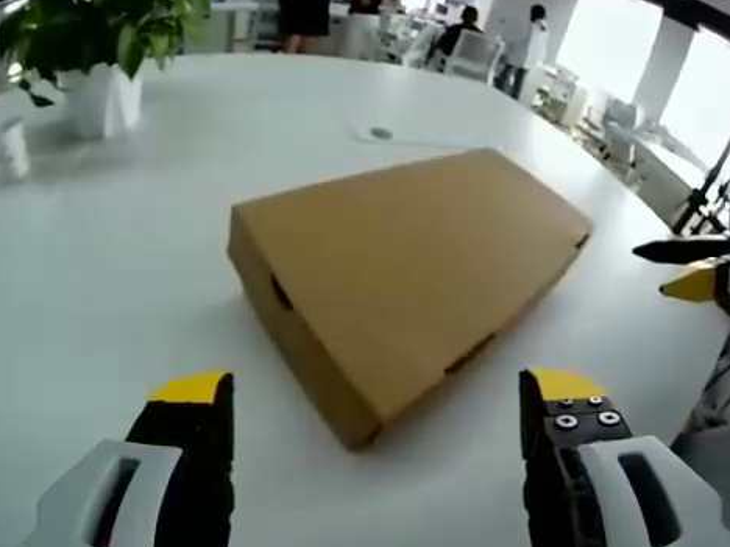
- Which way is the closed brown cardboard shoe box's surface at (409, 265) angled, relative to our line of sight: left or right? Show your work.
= Normal (right, down, forward): [0.19, -0.65, -0.74]
Result: right
